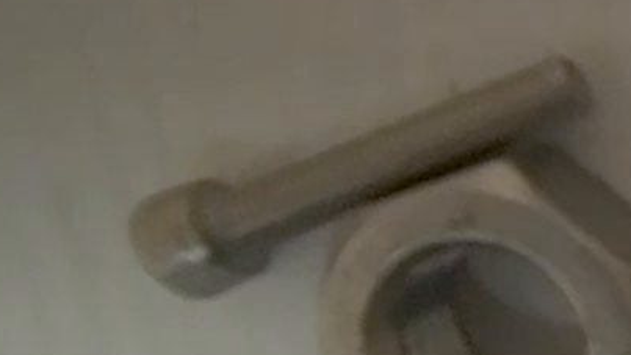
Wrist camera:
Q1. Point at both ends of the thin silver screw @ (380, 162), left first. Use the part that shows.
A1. (141, 263) and (582, 77)

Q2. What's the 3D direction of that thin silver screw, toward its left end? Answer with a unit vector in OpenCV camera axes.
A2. (-0.76, 0.40, 0.51)

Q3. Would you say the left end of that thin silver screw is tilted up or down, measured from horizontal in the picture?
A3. Down.

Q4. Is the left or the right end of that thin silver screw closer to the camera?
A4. The right end.

